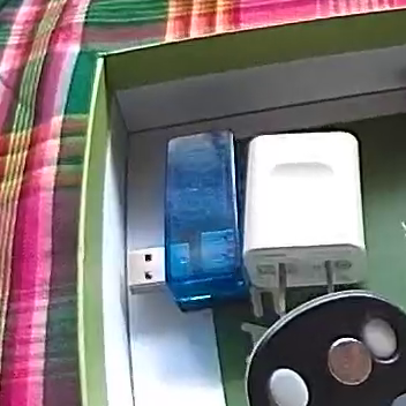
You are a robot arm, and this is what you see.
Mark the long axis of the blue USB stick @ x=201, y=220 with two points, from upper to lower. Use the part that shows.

x=200, y=132 and x=206, y=308

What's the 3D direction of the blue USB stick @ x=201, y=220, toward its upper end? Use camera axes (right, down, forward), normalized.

[-0.02, -0.83, 0.56]

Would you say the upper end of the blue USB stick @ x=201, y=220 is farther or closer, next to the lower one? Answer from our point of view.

farther

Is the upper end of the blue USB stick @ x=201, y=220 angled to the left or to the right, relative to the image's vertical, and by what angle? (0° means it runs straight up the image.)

left by 2 deg

